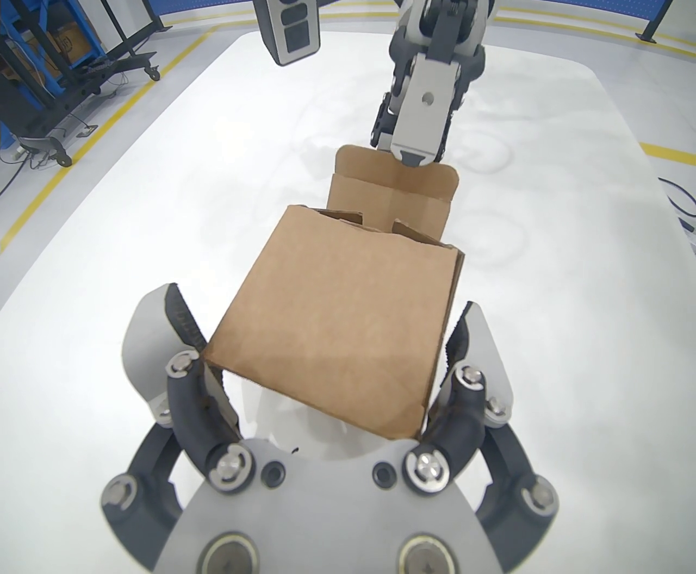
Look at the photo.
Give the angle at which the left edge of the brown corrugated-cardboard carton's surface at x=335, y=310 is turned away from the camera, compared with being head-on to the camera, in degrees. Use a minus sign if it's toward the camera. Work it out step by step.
Normal (right, down, forward): x=0.04, y=-0.50, z=-0.87
Result: 0
